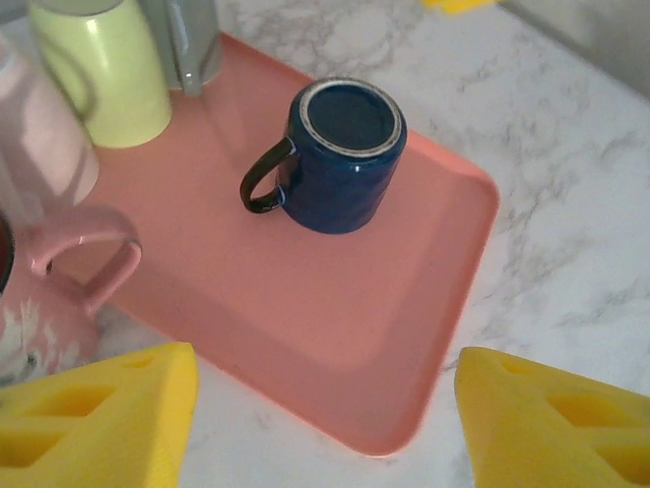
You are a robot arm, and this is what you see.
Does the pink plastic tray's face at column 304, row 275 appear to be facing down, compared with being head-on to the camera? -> No.
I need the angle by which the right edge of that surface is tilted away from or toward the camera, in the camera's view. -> 9° away.
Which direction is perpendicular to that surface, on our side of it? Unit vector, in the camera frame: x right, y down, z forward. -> [0.18, -0.46, -0.87]
